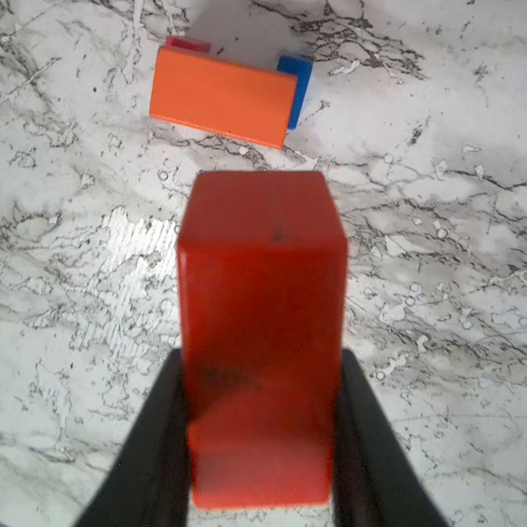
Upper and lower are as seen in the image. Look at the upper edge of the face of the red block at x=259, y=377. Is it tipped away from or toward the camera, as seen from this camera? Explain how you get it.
Normal (right, down, forward): [0.00, 0.53, -0.85]
Result: Toward the camera
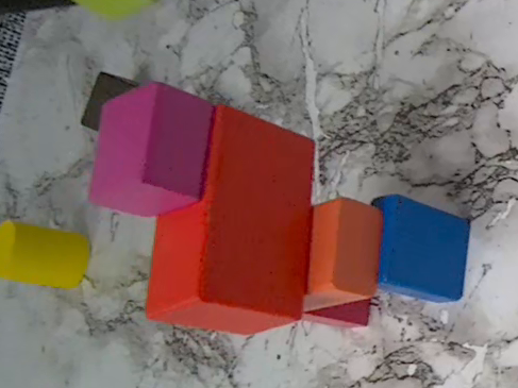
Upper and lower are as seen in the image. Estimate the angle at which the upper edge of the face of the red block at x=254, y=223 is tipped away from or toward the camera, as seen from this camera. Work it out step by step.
Normal (right, down, forward): [0.50, -0.24, -0.83]
Result: Away from the camera by 15°
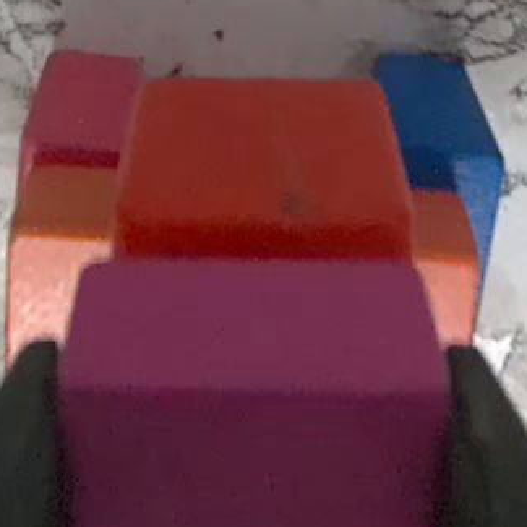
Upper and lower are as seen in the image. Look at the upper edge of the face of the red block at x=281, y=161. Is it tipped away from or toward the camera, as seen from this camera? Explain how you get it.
Normal (right, down, forward): [0.02, -0.79, -0.61]
Result: Away from the camera
